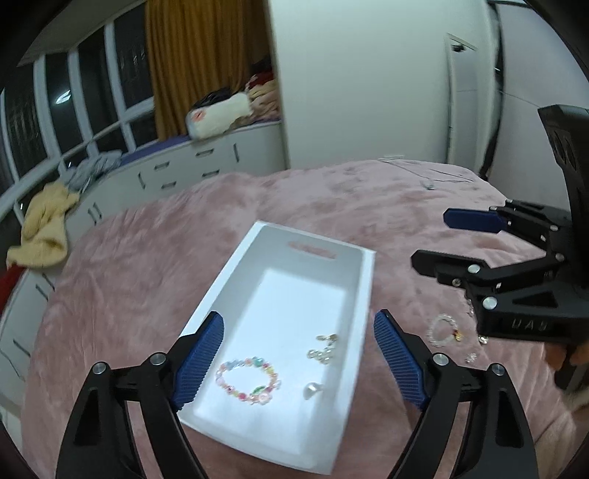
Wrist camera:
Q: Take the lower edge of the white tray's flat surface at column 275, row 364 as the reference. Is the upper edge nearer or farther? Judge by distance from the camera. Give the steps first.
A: Normal (right, down, forward): (0.05, -0.74, -0.67)
Result: Farther.
